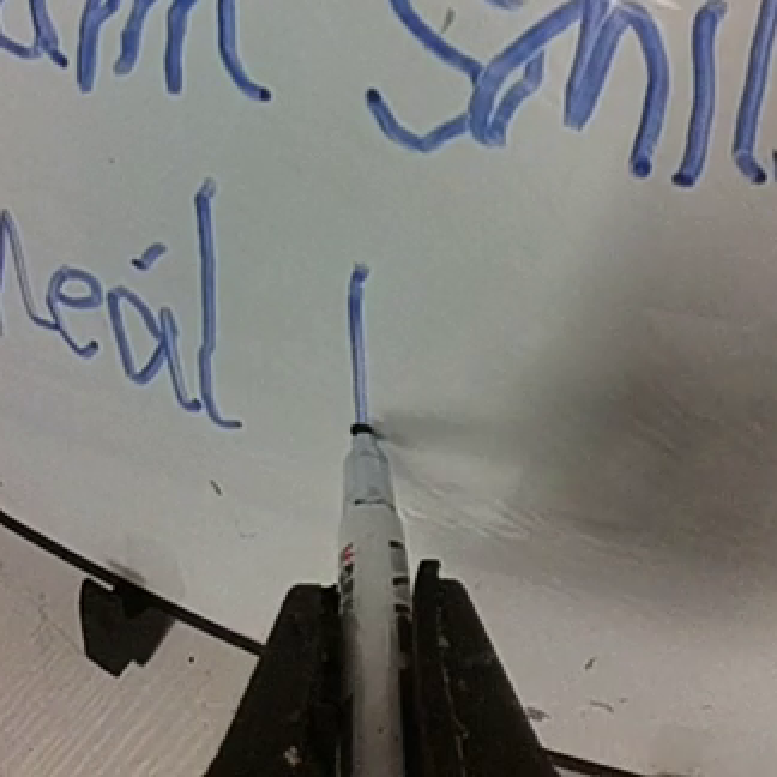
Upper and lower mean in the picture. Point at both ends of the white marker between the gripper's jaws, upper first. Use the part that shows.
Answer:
(x=367, y=425) and (x=380, y=776)
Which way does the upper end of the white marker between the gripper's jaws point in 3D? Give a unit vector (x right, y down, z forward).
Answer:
x=-0.04, y=-0.27, z=0.96
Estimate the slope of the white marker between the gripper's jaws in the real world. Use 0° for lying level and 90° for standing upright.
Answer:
49 degrees
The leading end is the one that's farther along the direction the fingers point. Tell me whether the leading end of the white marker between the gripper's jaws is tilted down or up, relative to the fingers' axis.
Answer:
Down
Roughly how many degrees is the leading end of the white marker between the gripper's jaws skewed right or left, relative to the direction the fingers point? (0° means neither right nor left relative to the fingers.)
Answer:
Left by 1 degree
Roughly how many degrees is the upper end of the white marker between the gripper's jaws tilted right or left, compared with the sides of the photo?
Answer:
Left by 2 degrees
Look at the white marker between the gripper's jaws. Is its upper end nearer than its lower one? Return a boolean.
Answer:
False
